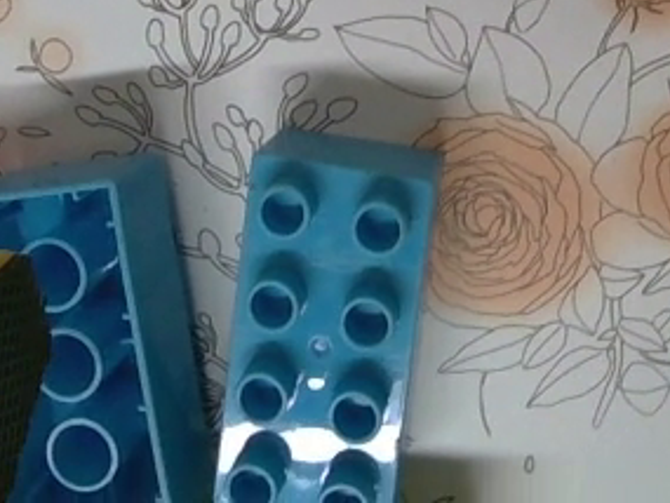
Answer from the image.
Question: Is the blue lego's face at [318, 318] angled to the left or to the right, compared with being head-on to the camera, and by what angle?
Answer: 14 deg to the left

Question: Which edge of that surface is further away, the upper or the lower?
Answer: The lower edge

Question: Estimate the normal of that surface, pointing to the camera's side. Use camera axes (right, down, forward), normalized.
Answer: x=-0.21, y=0.37, z=-0.90

